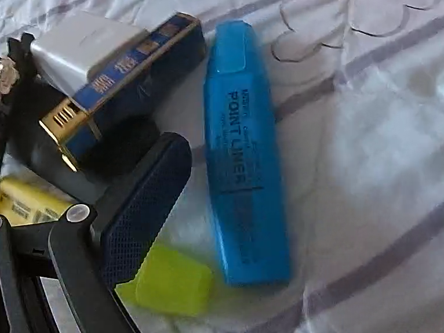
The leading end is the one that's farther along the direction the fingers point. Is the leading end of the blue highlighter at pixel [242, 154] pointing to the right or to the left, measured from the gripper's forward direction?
left
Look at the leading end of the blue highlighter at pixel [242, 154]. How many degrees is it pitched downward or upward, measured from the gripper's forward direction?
up by 36 degrees
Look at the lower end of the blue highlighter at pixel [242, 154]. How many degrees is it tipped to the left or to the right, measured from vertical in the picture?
right by 6 degrees
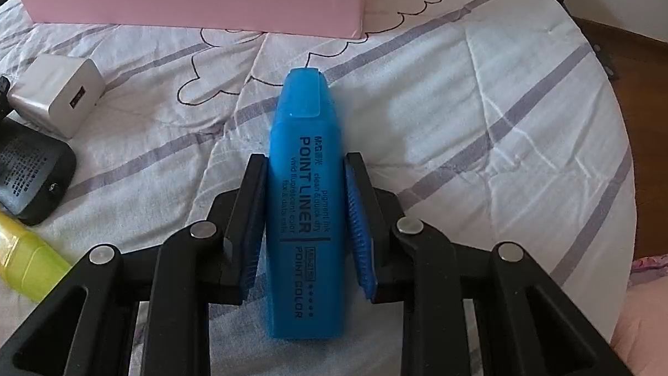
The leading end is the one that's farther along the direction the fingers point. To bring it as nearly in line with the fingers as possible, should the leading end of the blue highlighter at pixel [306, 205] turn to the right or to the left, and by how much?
turn it left by 1 degree
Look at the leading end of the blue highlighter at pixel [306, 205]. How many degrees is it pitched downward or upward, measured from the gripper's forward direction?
up by 36 degrees
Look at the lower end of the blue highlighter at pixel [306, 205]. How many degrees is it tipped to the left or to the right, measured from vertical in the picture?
left by 1 degree
